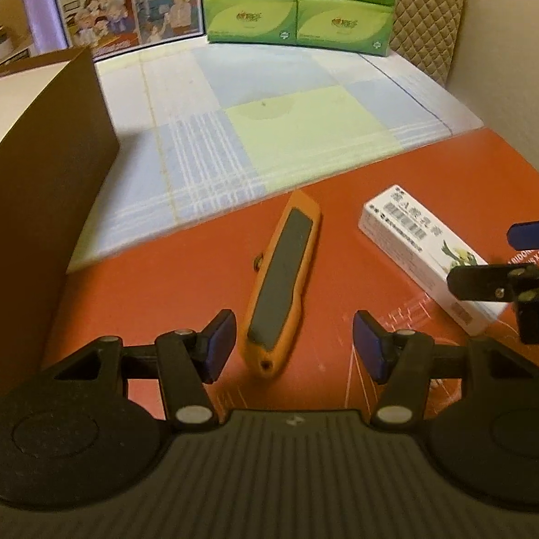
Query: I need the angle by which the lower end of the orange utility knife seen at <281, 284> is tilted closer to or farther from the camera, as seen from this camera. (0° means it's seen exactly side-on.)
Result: 30° closer.
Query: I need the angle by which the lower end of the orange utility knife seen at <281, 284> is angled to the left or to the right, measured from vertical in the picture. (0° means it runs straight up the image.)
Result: 15° left.
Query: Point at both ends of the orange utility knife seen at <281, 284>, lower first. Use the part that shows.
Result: <257, 377> and <306, 191>
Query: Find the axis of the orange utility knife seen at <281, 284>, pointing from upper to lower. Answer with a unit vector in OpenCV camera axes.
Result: [-0.25, 0.83, -0.50]
